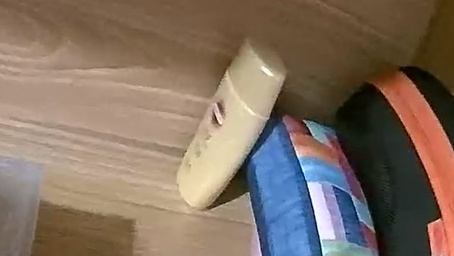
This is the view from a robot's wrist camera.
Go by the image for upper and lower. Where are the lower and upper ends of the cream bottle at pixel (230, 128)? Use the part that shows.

(189, 206) and (265, 46)

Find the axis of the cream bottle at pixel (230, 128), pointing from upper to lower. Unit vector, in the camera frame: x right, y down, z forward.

x=-0.41, y=0.77, z=0.49

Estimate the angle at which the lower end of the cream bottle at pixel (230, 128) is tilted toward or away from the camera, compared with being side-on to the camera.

away from the camera by 30°

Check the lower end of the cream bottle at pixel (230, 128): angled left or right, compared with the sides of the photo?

left

